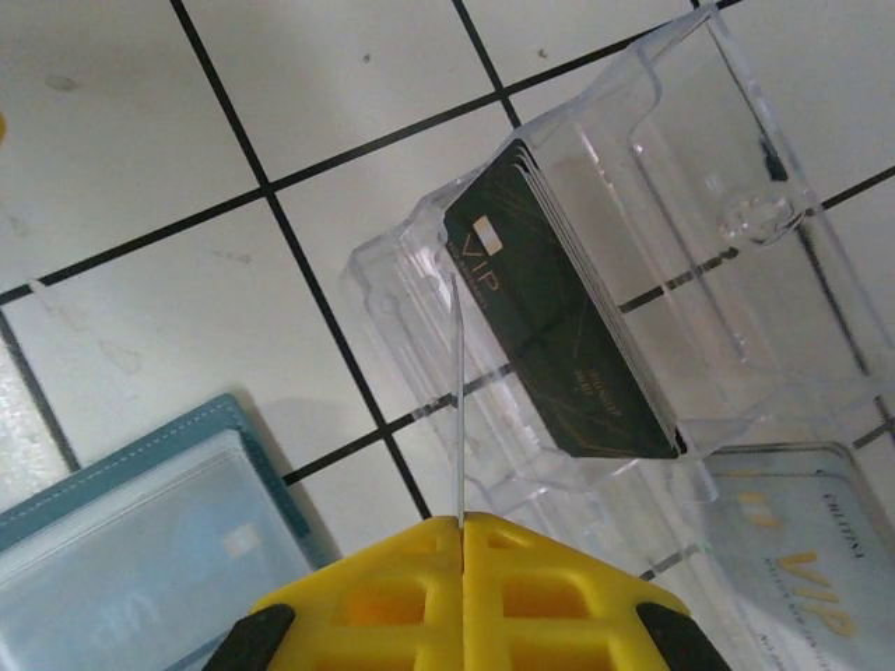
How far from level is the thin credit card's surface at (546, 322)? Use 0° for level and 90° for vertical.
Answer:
73°.
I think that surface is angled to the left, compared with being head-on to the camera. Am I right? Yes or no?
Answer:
Yes.
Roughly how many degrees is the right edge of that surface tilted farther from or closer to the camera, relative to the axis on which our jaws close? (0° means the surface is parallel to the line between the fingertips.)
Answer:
Closer to the camera by 51°.
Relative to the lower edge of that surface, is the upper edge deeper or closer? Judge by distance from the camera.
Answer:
Closer.
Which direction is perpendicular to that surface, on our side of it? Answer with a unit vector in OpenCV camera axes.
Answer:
[-0.78, 0.44, -0.45]
